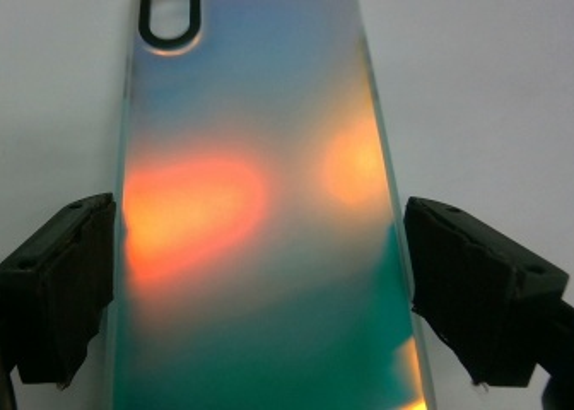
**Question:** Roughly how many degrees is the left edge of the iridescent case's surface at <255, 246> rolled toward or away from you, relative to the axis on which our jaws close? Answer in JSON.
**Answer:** {"direction": "away", "degrees": 2}

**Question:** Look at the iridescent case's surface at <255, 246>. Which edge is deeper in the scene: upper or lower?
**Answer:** Upper

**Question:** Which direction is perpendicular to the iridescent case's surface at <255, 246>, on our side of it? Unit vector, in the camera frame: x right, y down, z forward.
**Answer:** x=0.13, y=-0.28, z=-0.95

